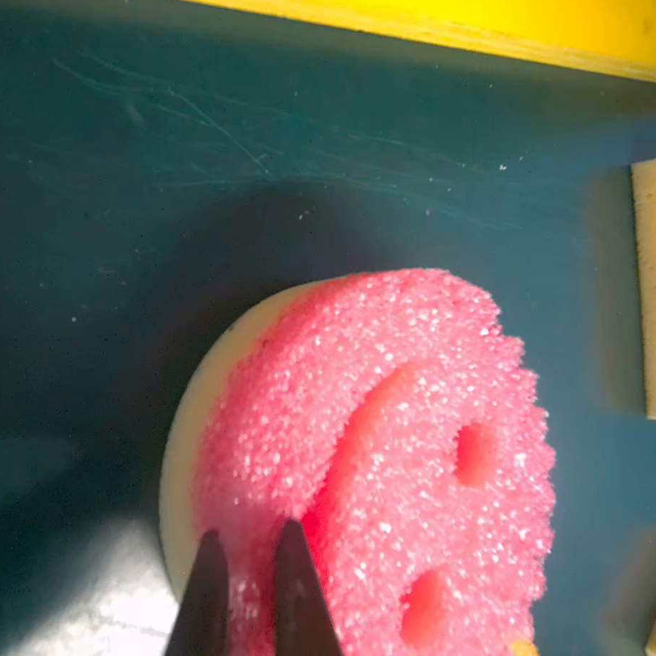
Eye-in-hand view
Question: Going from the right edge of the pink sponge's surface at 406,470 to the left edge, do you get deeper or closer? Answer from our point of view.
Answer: closer

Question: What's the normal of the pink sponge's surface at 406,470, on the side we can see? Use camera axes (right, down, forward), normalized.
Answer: [0.63, -0.03, -0.78]

